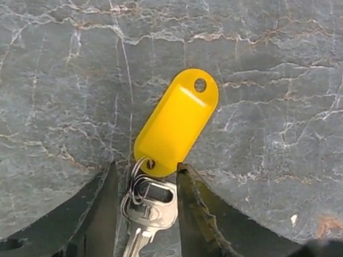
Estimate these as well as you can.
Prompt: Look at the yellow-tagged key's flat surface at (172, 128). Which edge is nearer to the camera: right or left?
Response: left

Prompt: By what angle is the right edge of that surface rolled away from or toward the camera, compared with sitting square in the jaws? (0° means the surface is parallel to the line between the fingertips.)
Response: away by 16 deg

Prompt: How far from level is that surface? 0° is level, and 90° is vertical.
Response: 1 deg

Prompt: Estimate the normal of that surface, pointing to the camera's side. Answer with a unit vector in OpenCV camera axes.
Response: x=0.32, y=0.07, z=-0.94

